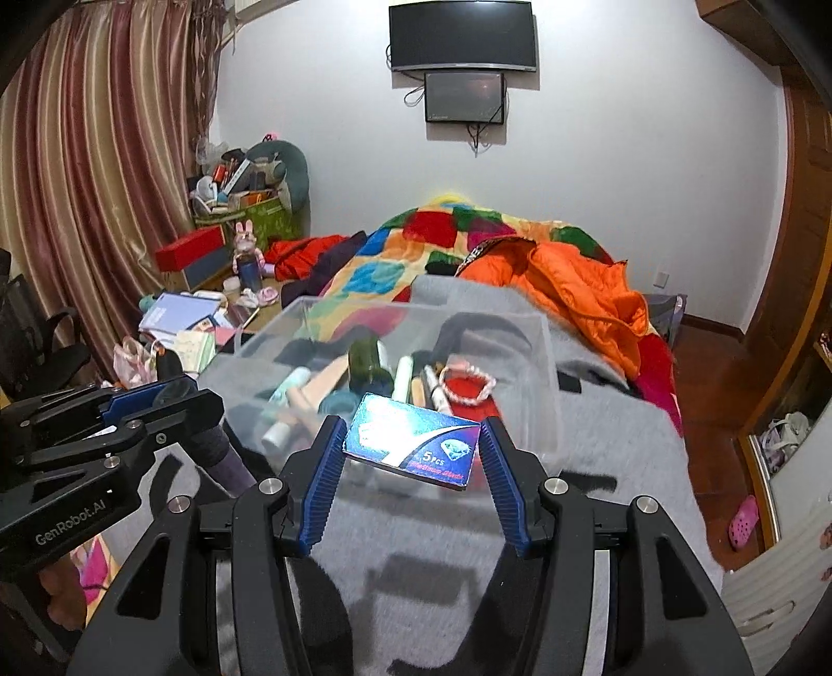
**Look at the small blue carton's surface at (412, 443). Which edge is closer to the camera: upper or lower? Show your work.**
Normal (right, down, forward): x=-0.01, y=-0.66, z=-0.75
Result: Lower.

